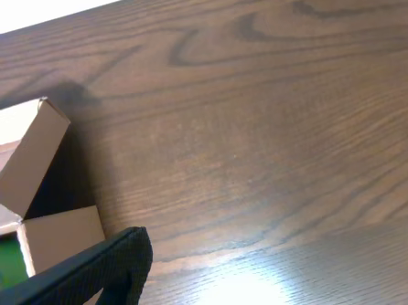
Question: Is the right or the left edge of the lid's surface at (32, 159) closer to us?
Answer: left

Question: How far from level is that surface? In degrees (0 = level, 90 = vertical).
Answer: 87 degrees

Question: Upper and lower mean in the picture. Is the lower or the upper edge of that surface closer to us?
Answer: lower

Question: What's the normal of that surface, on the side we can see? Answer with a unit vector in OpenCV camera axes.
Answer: (0.88, -0.32, -0.34)

